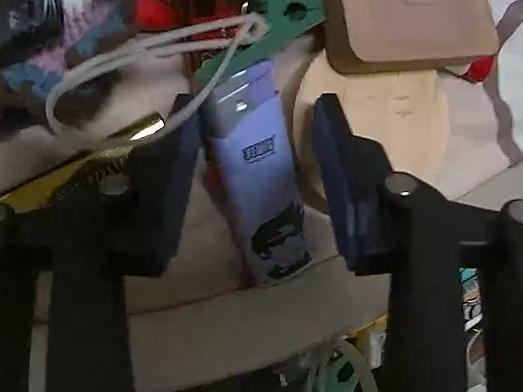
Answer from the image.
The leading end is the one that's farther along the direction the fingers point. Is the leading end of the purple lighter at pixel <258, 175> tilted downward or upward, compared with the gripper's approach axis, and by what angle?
75° upward
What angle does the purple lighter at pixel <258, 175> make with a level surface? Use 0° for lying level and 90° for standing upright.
7°
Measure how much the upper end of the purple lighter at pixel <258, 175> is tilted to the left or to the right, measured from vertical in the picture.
13° to the left
